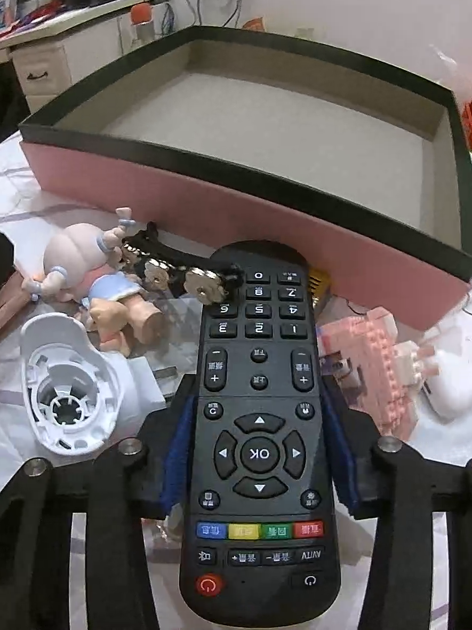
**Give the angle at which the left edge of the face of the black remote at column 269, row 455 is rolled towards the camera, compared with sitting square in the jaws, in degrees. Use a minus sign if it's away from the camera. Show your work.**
Normal (right, down, forward): (0.00, -0.61, -0.79)
Line between the fingertips: (1.00, 0.00, -0.06)
Result: 2

